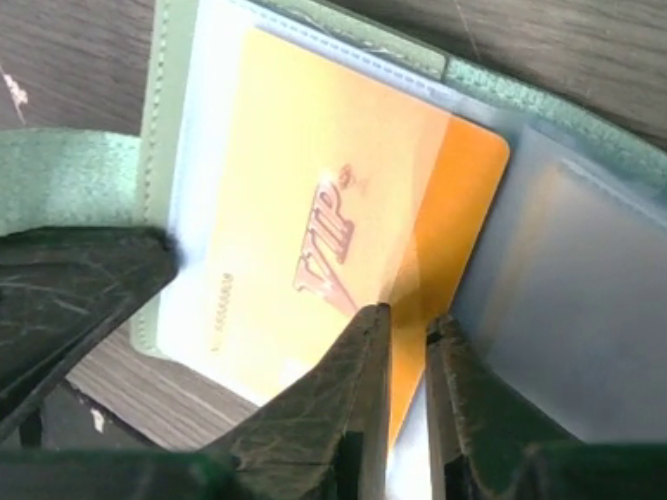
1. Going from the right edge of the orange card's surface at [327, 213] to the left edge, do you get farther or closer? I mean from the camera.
Farther.
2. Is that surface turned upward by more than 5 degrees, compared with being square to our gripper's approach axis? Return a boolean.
True
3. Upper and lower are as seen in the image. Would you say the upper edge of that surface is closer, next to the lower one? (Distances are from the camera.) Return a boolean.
True
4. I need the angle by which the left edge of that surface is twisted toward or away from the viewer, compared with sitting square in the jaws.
Away from the viewer by 22 degrees.
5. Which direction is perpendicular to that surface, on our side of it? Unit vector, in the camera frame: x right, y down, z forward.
(-0.47, 0.40, -0.79)
